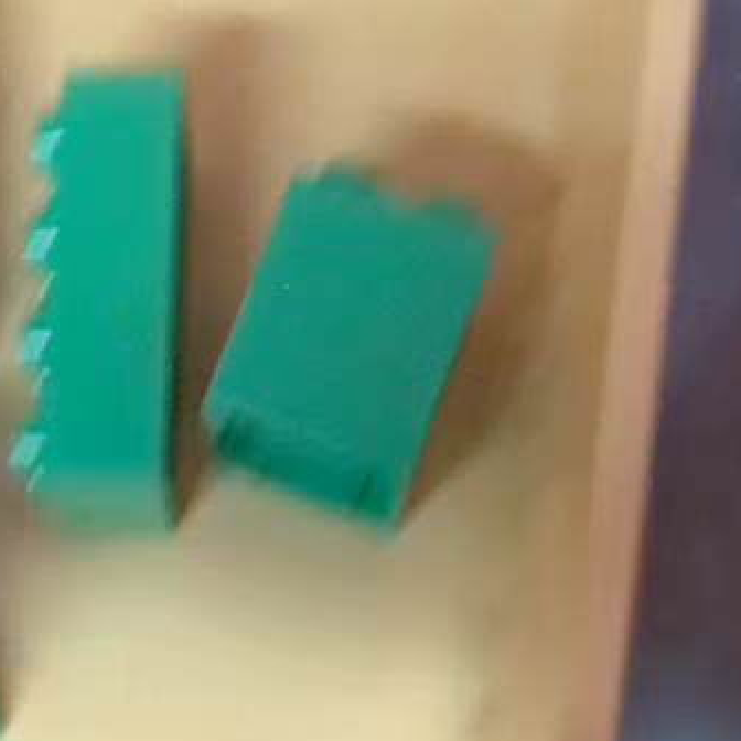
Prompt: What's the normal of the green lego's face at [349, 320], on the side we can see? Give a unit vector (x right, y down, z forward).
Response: [0.03, -0.34, -0.94]

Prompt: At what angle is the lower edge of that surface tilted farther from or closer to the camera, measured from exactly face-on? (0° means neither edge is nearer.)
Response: closer to the camera by 22 deg

